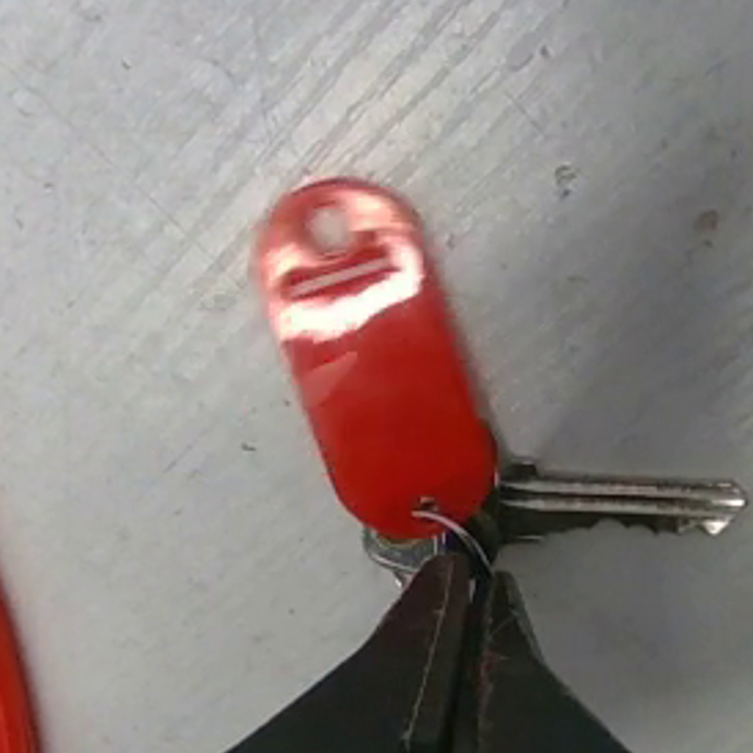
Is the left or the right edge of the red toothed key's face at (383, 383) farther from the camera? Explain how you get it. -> Normal (right, down, forward): (-0.24, 0.24, -0.94)
Result: left
